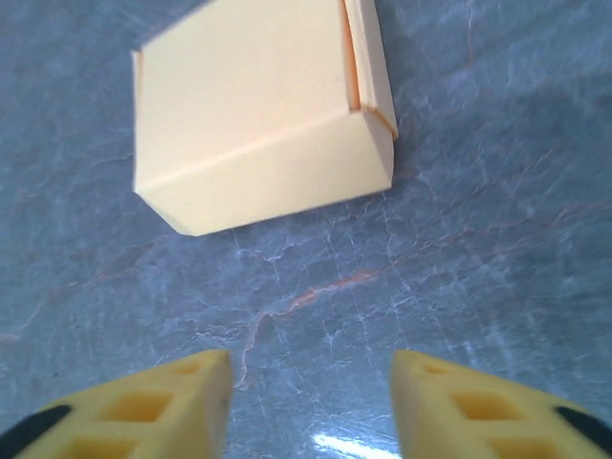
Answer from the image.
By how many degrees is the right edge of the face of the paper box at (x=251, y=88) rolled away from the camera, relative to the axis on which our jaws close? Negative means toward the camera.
-30
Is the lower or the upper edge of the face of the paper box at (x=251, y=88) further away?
the upper edge
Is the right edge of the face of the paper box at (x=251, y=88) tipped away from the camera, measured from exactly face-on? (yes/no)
no
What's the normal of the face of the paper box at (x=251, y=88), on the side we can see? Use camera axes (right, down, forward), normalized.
x=-0.51, y=-0.15, z=-0.85
